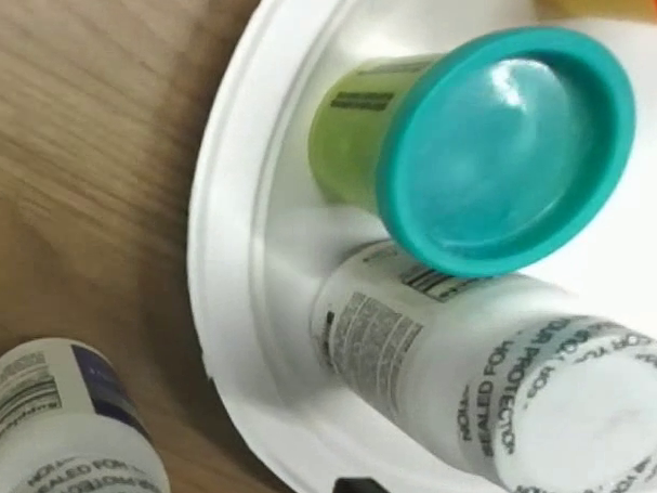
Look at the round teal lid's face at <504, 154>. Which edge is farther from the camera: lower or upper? The lower edge
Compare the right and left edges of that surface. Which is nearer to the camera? The left edge
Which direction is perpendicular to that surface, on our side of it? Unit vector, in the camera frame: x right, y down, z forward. [0.41, 0.27, -0.87]
